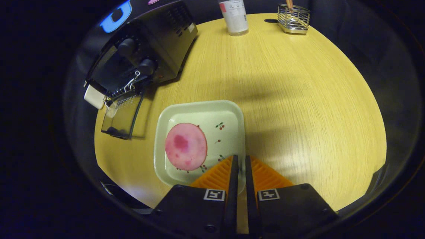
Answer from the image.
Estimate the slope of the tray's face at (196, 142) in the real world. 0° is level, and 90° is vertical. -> 1°
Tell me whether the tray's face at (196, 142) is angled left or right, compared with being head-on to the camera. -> left
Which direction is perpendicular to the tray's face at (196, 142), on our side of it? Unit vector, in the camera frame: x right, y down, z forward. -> [-0.37, -0.30, -0.88]
